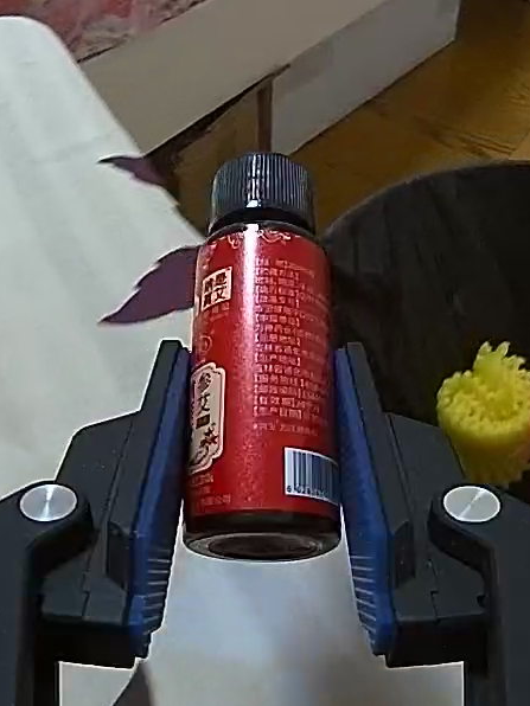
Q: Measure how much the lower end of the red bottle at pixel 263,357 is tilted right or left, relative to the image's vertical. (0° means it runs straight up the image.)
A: 1° left
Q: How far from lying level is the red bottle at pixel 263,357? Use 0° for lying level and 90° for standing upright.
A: 7°
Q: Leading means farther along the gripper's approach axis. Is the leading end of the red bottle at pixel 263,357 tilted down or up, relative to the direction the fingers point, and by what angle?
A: 32° up
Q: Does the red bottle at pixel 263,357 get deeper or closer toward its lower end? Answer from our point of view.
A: Closer
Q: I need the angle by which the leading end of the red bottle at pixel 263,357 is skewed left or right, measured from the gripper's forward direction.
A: 1° right
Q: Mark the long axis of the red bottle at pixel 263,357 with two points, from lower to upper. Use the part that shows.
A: 260,559 and 266,154
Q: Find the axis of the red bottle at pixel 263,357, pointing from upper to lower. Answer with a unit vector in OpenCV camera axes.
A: (-0.01, 0.87, -0.50)
